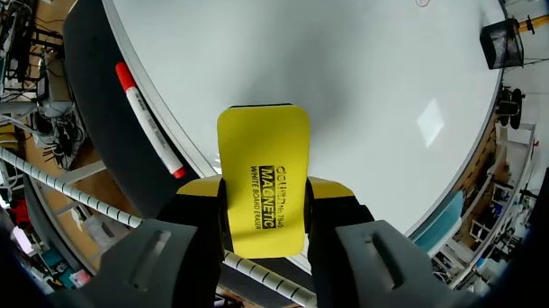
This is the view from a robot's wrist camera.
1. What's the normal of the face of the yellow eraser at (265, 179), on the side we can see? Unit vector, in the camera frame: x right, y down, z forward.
[0.03, 0.27, -0.96]
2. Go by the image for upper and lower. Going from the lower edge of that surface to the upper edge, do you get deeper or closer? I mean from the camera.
closer
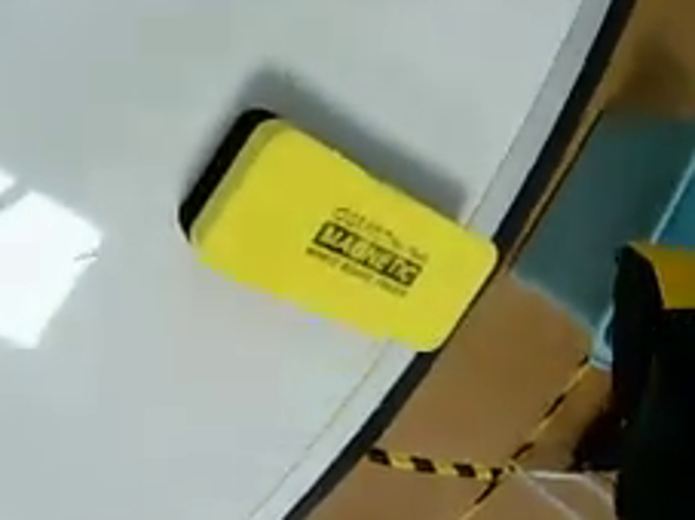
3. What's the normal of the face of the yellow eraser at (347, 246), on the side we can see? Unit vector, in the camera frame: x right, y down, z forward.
[0.43, 0.43, -0.79]
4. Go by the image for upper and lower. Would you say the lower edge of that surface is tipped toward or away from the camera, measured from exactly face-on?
away from the camera
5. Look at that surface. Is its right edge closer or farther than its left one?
farther
